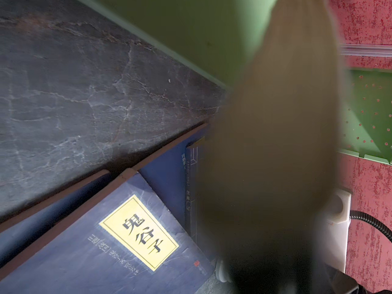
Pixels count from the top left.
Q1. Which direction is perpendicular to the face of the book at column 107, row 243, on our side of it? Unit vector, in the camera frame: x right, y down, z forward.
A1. [0.56, 0.30, -0.77]

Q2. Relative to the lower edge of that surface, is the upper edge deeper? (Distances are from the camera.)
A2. No

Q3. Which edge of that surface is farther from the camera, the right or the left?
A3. Right

